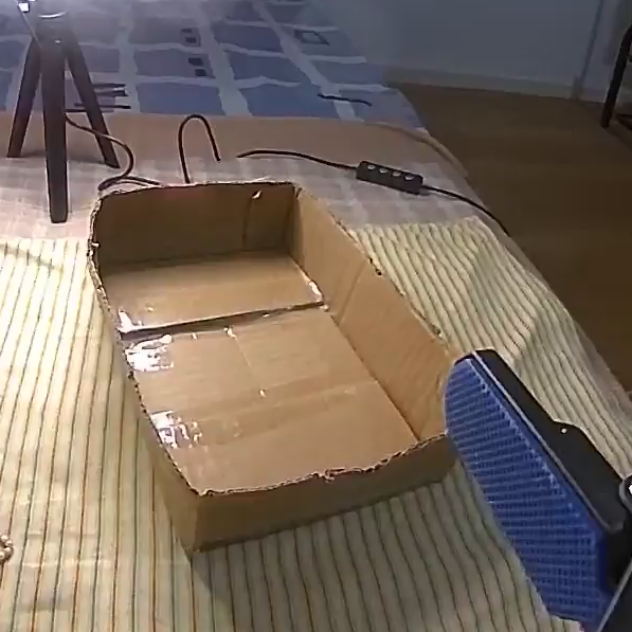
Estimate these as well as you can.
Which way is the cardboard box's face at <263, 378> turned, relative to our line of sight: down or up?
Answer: Up
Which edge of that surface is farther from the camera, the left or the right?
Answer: Right
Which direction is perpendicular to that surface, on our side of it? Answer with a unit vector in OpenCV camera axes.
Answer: [0.18, -0.76, -0.63]
